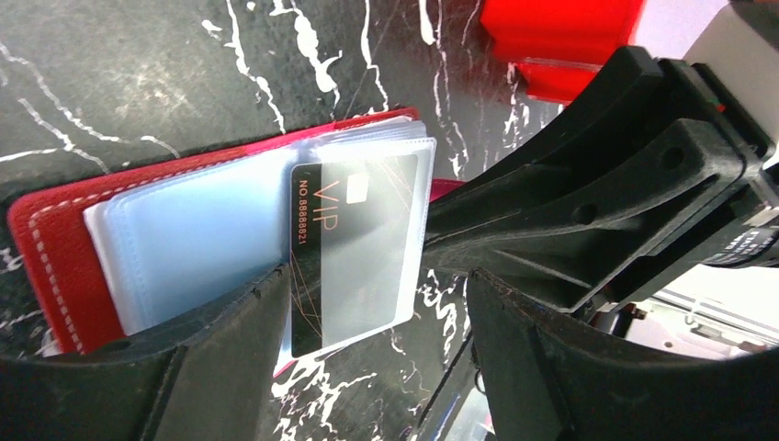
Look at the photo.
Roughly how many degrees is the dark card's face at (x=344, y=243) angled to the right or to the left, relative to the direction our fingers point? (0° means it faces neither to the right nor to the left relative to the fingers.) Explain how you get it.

Normal (right, down, forward): [0.60, 0.39, -0.70]
Fingers: [-0.01, -0.76, 0.65]
Result: 38 degrees right

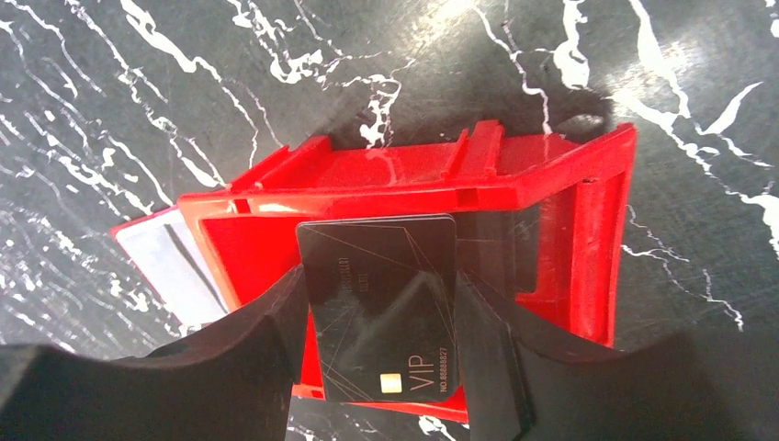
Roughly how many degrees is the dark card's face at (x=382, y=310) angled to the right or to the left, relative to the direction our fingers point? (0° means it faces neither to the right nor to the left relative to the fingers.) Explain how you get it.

Normal (right, down, forward): [-0.02, 0.39, -0.92]
Fingers: [-0.01, -0.76, 0.65]
Result: 2 degrees left

